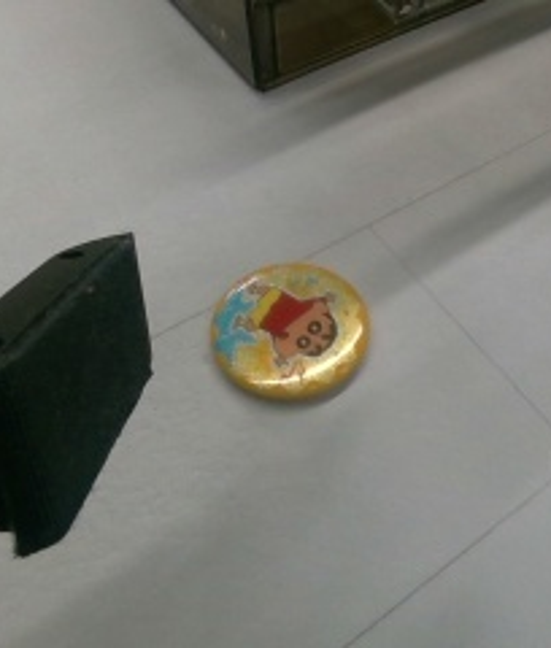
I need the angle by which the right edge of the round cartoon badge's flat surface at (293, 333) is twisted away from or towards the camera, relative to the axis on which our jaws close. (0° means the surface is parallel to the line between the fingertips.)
away from the camera by 1 deg
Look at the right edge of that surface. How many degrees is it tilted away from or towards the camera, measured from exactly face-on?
towards the camera by 3 deg
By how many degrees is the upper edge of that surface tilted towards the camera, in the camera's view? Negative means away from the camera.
-30
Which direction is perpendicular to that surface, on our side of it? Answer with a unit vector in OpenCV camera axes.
[-0.07, -0.52, -0.85]
